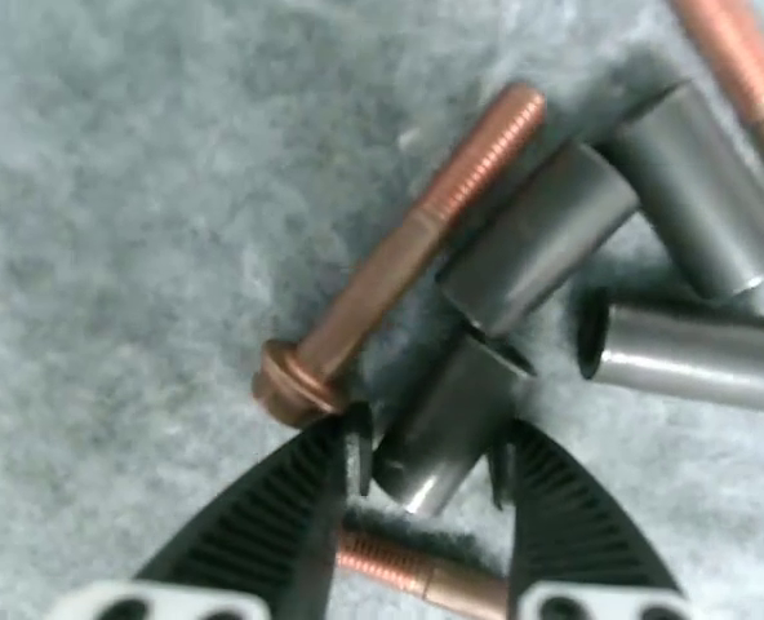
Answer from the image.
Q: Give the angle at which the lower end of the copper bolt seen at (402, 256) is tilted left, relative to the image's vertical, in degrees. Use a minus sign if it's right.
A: 39
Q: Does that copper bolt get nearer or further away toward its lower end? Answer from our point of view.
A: Further away
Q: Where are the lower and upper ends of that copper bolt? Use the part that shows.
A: (273, 415) and (536, 90)
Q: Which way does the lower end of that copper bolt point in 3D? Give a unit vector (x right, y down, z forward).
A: (-0.61, 0.75, 0.26)
